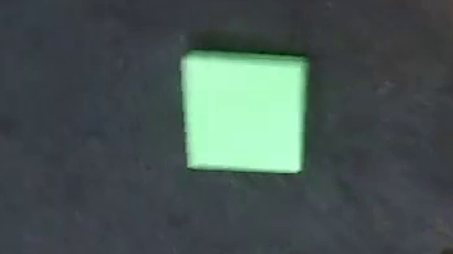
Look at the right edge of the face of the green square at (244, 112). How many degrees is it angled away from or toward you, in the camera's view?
toward by 10°
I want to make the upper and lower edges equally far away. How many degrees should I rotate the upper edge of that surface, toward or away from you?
turn it away from me by 19°
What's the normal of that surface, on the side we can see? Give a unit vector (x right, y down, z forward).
[-0.20, 0.35, -0.92]
